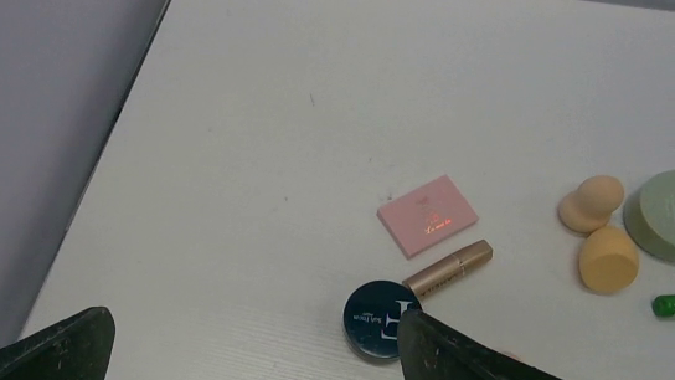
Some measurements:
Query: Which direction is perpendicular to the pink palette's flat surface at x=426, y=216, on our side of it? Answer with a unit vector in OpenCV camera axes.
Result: (0.04, -0.48, -0.87)
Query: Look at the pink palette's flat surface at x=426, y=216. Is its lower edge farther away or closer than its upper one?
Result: Closer
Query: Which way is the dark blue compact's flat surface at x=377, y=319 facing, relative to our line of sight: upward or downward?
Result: Up
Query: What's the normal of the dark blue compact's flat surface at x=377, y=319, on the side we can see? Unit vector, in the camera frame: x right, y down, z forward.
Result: (0.03, -0.48, -0.88)
